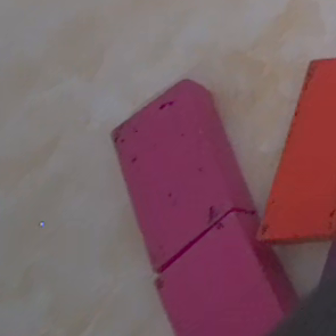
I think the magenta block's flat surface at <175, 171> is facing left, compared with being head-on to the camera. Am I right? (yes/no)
Yes
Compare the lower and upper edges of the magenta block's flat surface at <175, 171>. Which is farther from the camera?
Upper
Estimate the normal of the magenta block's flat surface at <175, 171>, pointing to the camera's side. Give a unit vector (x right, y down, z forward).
[-0.59, -0.26, -0.76]
